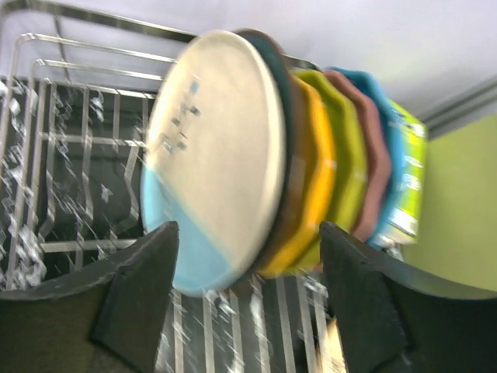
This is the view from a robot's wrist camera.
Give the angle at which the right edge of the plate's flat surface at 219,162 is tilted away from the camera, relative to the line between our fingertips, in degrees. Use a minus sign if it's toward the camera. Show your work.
Normal (right, down, forward): x=-0.77, y=-0.05, z=-0.63
Line between the fingertips: x=1.00, y=-0.01, z=-0.01
Result: -50

